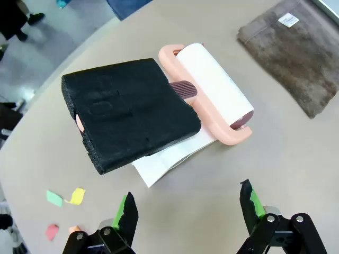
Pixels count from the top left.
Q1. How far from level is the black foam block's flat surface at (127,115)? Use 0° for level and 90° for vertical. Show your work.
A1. Normal (right, down, forward): (0.39, -0.48, -0.79)
Up: (-0.19, -0.18, -0.97)
Result: 39 degrees.

